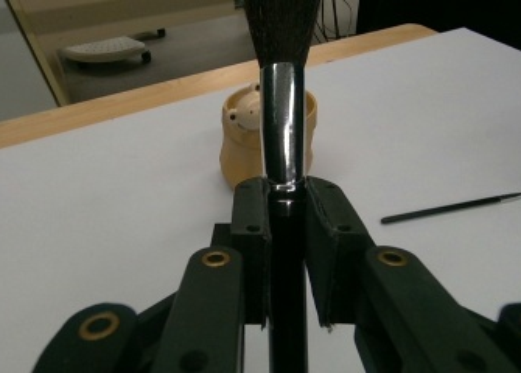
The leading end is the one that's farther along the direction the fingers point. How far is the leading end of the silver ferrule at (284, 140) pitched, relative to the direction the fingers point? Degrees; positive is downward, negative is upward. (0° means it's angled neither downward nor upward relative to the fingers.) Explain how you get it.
Ends: upper (279, 62); lower (288, 213)
Axis, lower to upper (right, down, forward): x=-0.06, y=-1.00, z=-0.04
Fingers: x=-0.03, y=-0.30, z=0.95
Result: -75
